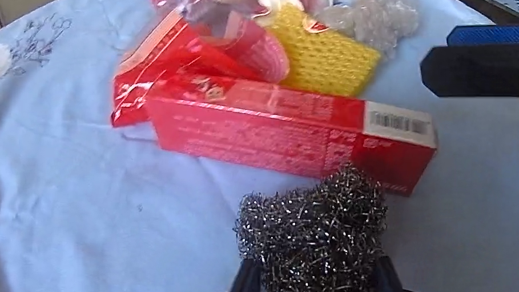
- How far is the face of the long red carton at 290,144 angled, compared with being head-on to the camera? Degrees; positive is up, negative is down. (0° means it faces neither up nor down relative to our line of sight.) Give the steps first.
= Normal (right, down, forward): [-0.26, 0.72, -0.64]
Result: -47
